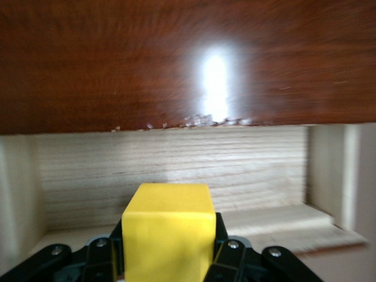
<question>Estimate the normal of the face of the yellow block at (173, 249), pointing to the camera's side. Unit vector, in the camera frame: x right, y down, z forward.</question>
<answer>[0.02, 0.10, -0.99]</answer>
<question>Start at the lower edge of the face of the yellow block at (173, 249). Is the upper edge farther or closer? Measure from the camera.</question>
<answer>Closer</answer>
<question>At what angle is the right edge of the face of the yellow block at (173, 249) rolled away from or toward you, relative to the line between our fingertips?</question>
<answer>1° away from me</answer>
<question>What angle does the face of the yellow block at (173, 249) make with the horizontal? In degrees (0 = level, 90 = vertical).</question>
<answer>7°</answer>
